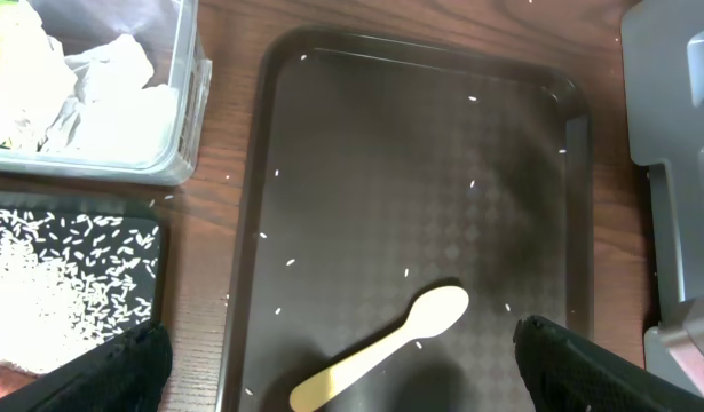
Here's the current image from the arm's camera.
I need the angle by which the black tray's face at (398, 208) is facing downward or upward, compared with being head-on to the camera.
Upward by 8°

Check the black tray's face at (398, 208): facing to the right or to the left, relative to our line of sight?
To the right

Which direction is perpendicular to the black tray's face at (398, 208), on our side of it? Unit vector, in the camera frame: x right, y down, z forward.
(0.18, -0.13, -0.98)

